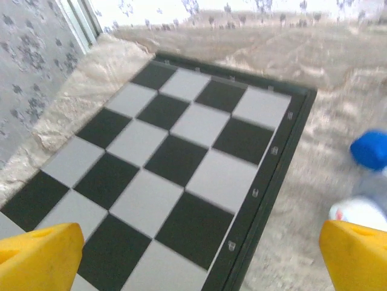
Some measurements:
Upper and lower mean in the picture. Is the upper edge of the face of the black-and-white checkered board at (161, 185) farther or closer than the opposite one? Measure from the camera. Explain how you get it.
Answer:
Normal (right, down, forward): [-0.12, -0.59, -0.80]
Result: Farther
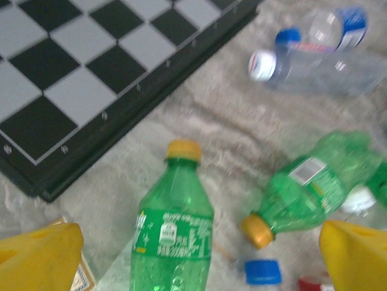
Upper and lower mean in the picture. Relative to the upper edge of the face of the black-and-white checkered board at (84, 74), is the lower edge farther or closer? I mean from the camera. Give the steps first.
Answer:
Normal (right, down, forward): [0.26, -0.31, -0.92]
Result: Closer
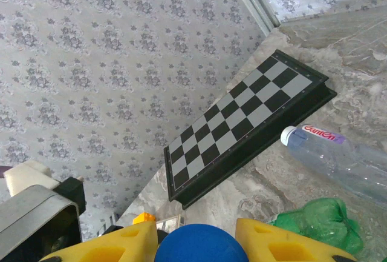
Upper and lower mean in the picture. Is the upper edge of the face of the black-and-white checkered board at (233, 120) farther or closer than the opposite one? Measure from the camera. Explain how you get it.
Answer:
Normal (right, down, forward): [-0.66, -0.57, -0.49]
Result: Farther
